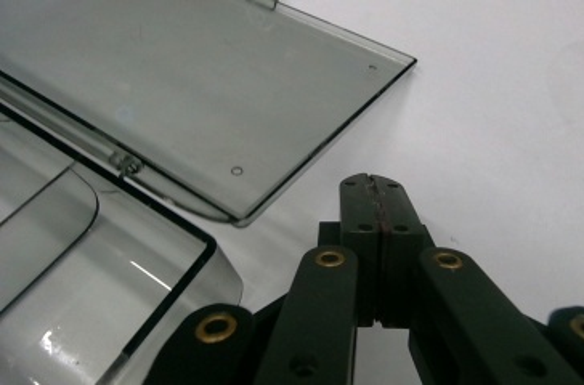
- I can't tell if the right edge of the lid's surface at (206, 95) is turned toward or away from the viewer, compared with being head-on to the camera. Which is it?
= toward
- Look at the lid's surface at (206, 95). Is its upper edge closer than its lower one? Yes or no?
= no
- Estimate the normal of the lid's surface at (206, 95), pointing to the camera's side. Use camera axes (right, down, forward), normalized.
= x=-0.07, y=-0.48, z=-0.87
